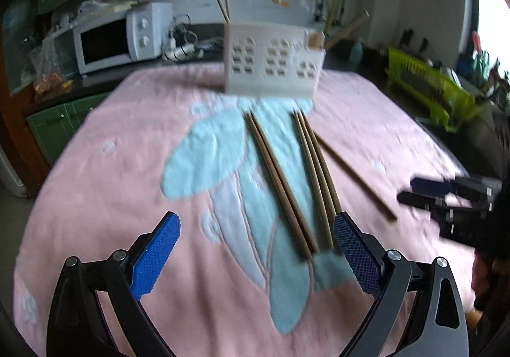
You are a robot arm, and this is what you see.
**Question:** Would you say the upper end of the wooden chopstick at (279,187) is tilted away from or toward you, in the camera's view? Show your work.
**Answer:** Ends: upper (248,113); lower (308,260)
Axis, lower to upper (right, down, forward): (-0.24, -0.74, 0.62)
Result: away from me

